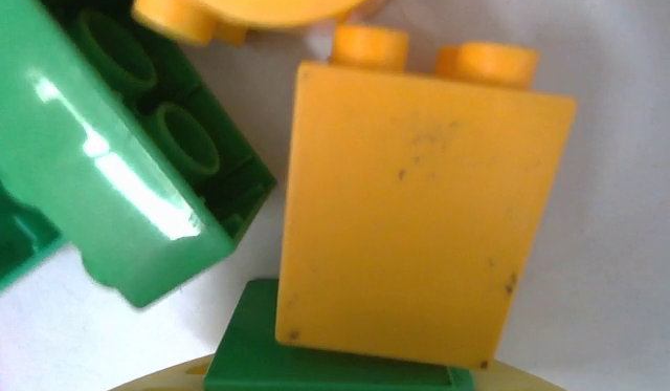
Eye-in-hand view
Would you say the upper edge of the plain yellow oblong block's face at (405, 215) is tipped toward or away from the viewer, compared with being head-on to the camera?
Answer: Toward the viewer.
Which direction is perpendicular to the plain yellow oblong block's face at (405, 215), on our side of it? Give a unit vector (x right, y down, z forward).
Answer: [-0.06, 0.31, -0.95]
